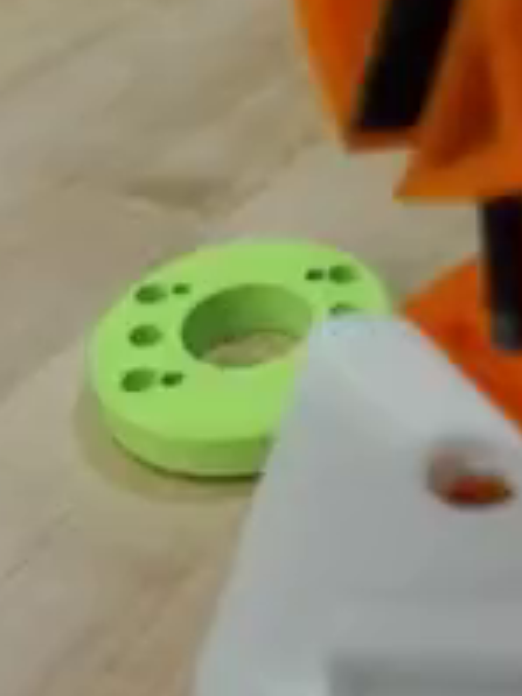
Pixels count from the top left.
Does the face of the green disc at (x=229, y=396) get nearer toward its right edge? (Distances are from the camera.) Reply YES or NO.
YES
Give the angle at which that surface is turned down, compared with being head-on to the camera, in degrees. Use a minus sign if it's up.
-46
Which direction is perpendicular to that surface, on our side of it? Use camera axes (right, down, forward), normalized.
(-0.13, -0.73, -0.67)
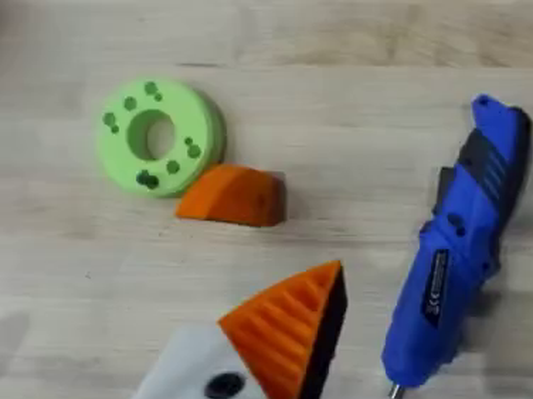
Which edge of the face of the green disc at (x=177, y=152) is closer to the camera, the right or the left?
right
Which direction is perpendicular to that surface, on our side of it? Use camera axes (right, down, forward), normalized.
(-0.41, -0.10, -0.91)
